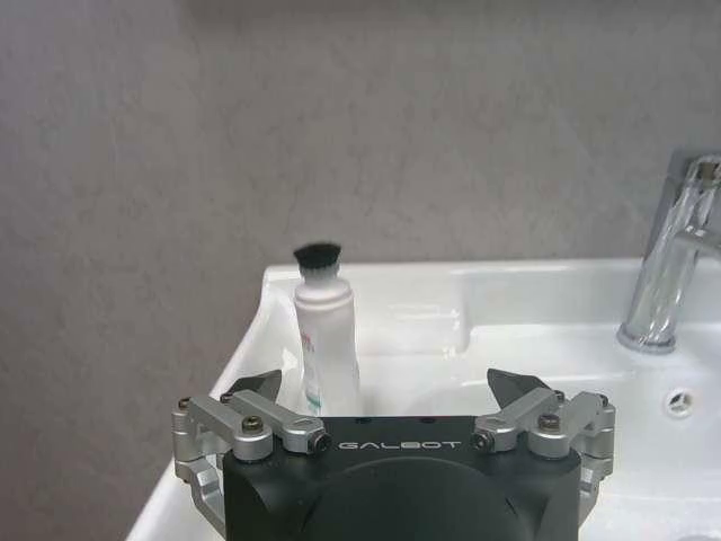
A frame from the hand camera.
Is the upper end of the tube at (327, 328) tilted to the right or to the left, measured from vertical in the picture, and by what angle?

7° left

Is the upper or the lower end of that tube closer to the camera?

upper

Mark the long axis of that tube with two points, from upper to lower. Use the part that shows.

(317, 242) and (338, 417)

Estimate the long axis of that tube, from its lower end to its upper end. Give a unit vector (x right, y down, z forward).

x=-0.09, y=-0.96, z=-0.25

